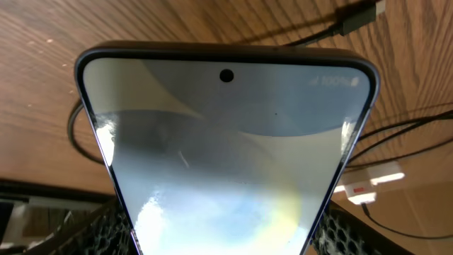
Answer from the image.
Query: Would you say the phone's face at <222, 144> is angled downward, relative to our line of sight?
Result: Yes.
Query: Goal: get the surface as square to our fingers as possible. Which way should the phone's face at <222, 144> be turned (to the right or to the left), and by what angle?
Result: 0°.
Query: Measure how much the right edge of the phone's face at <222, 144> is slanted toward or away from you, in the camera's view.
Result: Toward me by 2°.
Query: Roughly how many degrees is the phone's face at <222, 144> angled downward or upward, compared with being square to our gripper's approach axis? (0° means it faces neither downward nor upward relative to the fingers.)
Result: Downward by 6°.
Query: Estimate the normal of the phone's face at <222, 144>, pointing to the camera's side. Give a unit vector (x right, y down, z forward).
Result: [-0.01, 0.53, -0.85]
